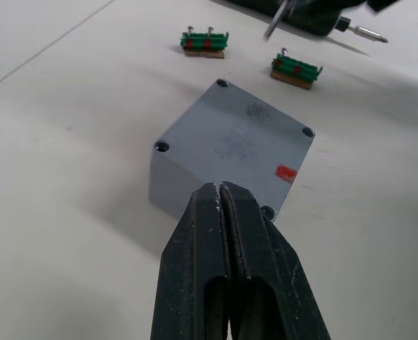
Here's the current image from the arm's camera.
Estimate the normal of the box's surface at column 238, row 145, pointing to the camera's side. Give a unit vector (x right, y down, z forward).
(0.23, -0.54, -0.81)
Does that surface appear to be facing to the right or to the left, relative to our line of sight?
Right.
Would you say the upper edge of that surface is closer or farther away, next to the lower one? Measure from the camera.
Farther away.
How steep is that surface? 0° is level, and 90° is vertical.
0°.
